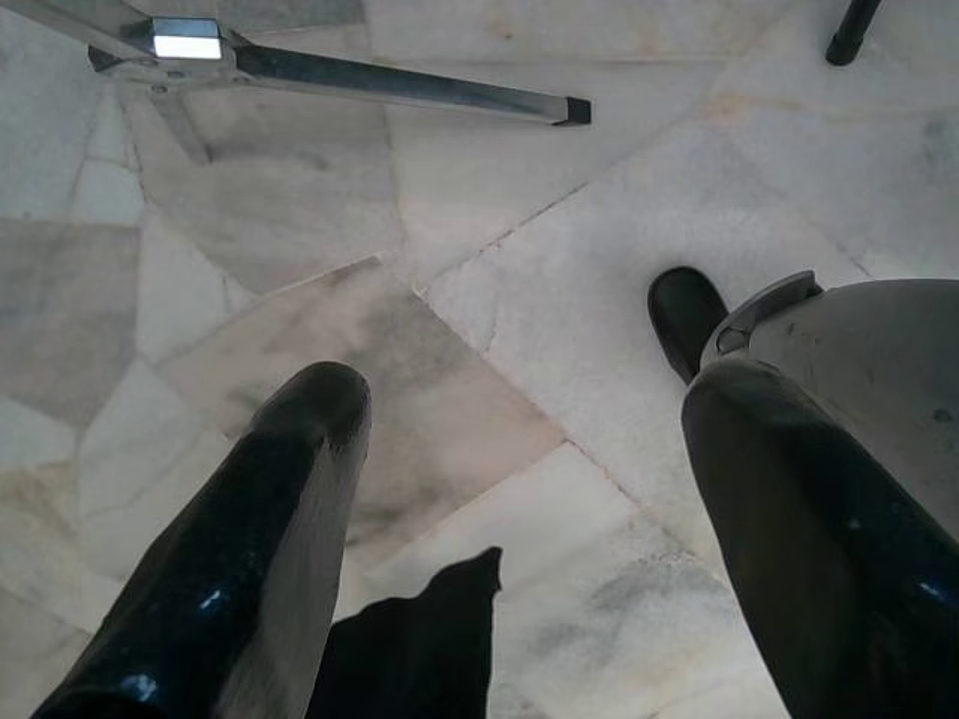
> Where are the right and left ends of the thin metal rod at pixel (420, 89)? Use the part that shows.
(590, 114) and (236, 63)
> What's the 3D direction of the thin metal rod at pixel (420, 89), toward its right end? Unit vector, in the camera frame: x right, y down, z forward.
[0.71, -0.19, 0.68]
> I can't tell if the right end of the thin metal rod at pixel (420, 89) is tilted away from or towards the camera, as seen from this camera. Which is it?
away from the camera
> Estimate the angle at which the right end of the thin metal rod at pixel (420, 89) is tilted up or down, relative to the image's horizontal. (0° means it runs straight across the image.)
down by 8 degrees
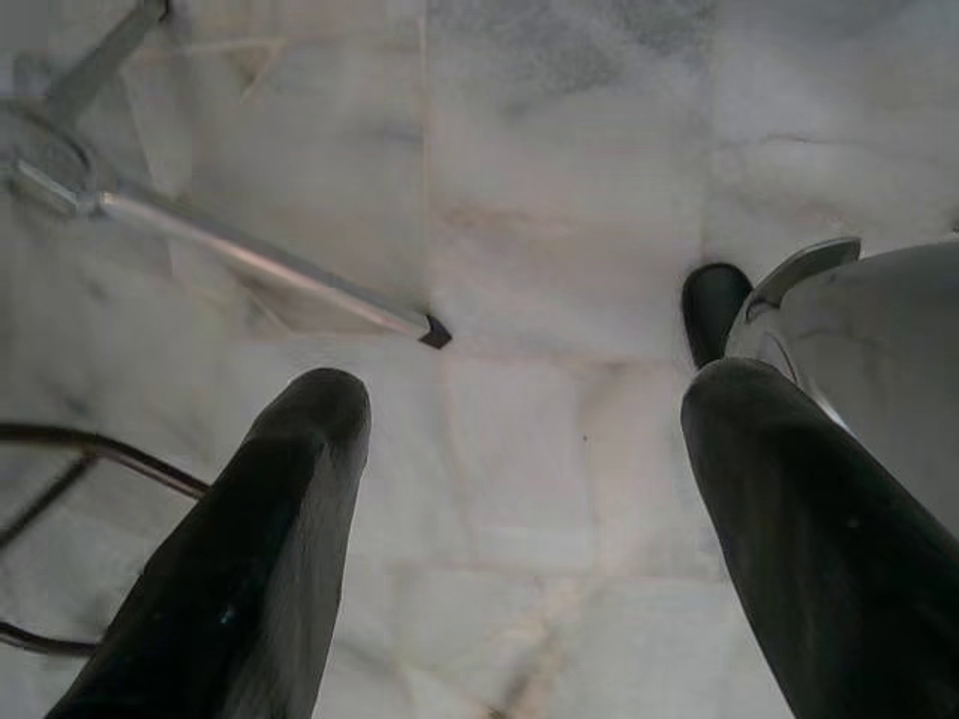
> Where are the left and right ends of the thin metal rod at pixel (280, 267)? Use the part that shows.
(101, 188) and (430, 332)
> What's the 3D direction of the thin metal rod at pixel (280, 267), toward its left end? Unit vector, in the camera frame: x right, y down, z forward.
[-0.64, -0.28, -0.72]
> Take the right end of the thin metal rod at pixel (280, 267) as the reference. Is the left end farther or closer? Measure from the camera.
closer
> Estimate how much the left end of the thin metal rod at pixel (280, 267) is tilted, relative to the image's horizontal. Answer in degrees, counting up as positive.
24
